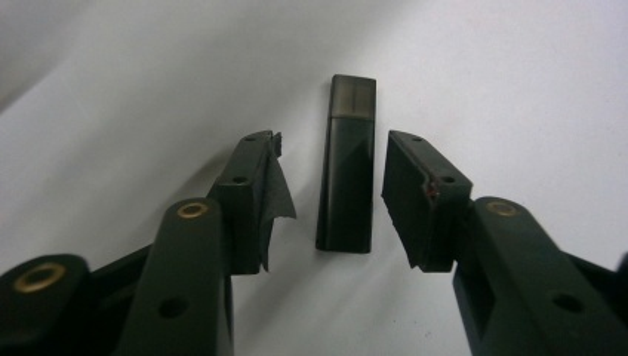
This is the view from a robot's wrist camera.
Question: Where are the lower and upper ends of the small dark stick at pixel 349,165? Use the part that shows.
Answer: 342,252 and 357,75

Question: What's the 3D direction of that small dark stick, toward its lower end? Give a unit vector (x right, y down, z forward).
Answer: x=-0.09, y=0.99, z=-0.11

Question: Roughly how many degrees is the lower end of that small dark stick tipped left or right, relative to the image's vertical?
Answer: 5 deg left

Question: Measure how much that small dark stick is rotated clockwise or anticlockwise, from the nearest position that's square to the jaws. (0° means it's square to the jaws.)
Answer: 6 deg clockwise

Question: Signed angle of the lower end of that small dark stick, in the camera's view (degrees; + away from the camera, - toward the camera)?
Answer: -10

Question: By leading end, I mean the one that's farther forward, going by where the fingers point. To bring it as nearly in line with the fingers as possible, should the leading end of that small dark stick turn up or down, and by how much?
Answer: turn it 66 deg down

